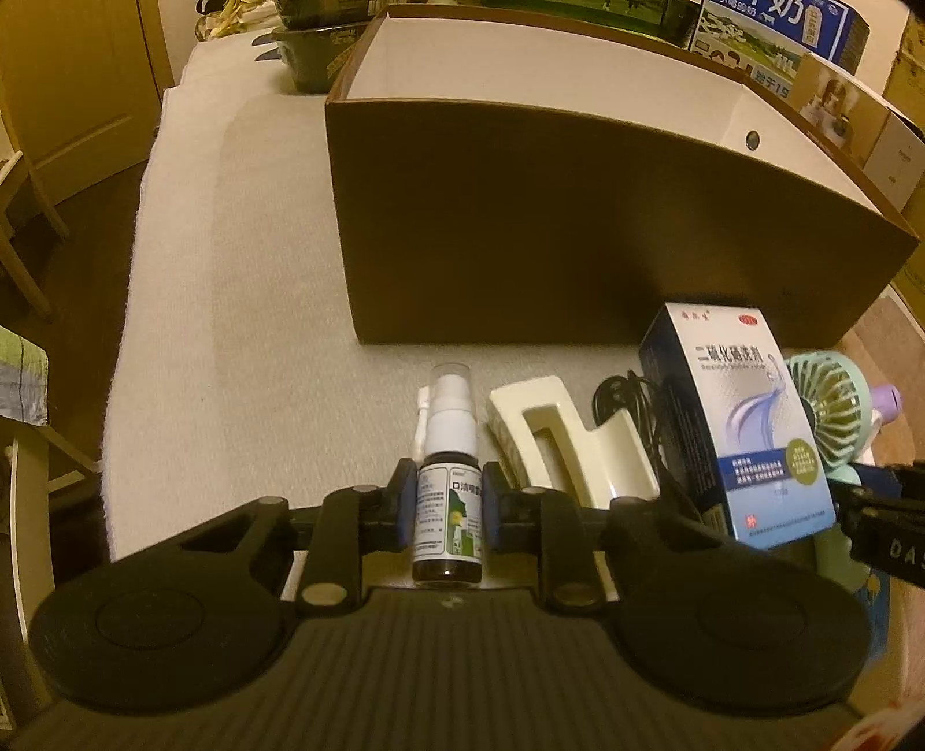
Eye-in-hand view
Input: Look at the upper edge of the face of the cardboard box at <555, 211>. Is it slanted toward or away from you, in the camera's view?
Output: Toward.
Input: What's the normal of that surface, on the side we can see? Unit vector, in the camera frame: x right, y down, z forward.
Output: [0.06, 0.84, -0.53]
